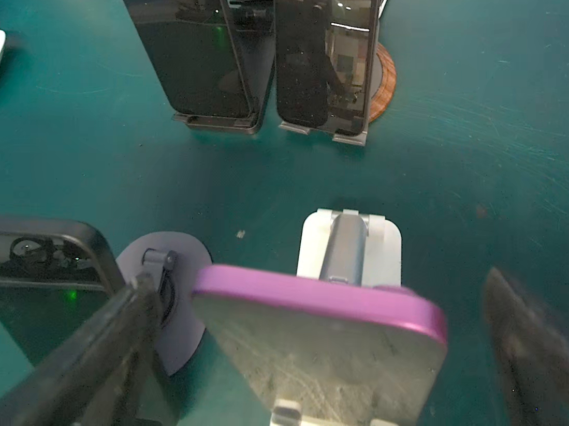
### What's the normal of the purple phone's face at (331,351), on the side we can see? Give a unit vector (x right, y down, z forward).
x=-0.22, y=0.84, z=-0.50

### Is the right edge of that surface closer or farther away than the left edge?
closer

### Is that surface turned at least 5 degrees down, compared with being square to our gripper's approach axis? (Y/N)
Y

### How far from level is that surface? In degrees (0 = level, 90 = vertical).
72 degrees

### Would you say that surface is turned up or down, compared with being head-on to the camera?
down

